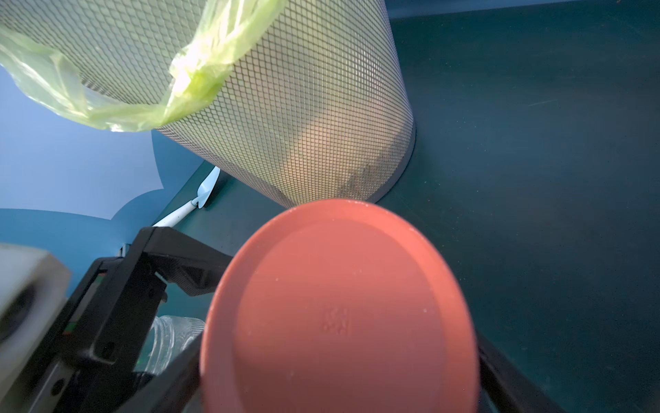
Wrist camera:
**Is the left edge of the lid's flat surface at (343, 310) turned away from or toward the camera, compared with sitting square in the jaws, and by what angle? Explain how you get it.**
Normal (right, down, forward): x=-0.07, y=-0.40, z=-0.91
Line between the fingertips: x=1.00, y=0.01, z=-0.01
Result: away by 4 degrees

